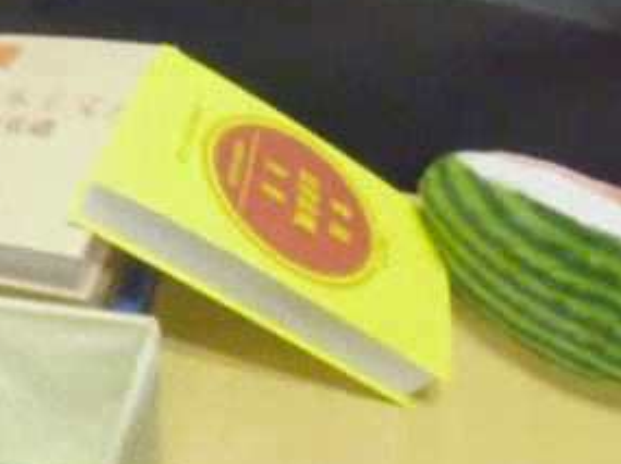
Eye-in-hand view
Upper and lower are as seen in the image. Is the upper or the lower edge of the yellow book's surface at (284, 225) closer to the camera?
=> Lower
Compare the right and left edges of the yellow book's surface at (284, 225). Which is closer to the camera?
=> Left
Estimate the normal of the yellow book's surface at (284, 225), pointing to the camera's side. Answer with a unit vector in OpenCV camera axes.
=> x=0.60, y=-0.55, z=-0.58
